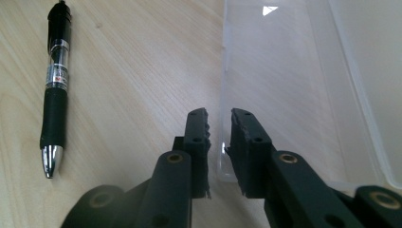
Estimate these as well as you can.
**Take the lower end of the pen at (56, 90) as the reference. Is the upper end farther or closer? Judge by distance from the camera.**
farther

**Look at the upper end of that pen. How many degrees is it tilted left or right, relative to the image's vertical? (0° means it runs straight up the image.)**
right by 4 degrees

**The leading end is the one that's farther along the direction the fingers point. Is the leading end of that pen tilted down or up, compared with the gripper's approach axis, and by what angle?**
up by 44 degrees

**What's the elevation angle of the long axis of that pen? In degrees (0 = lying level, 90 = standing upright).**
0 degrees

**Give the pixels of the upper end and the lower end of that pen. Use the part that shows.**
(62, 0) and (50, 178)

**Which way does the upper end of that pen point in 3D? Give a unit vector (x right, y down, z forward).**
x=-0.26, y=-0.85, z=0.45

